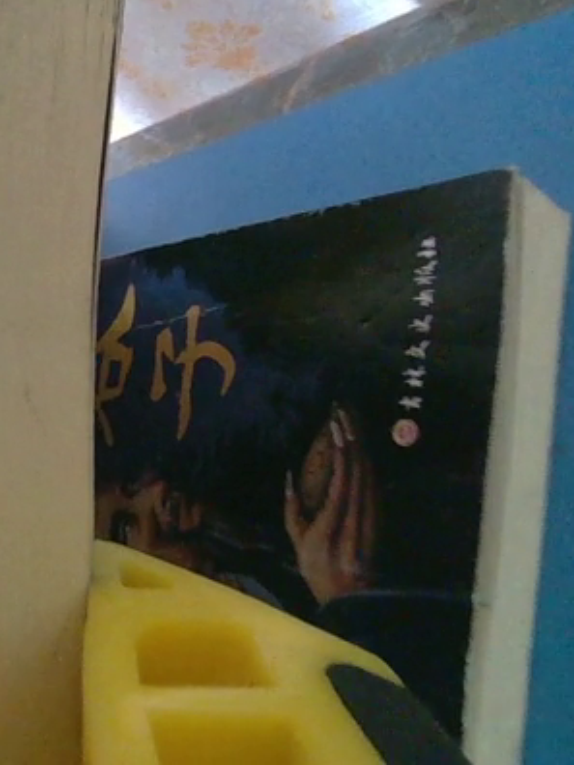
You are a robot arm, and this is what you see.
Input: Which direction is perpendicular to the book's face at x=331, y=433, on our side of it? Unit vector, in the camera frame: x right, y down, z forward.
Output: x=-0.62, y=-0.28, z=-0.73
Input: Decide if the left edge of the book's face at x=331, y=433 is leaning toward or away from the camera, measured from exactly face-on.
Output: Away
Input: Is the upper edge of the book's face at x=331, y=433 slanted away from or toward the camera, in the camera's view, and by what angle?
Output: Away by 17 deg
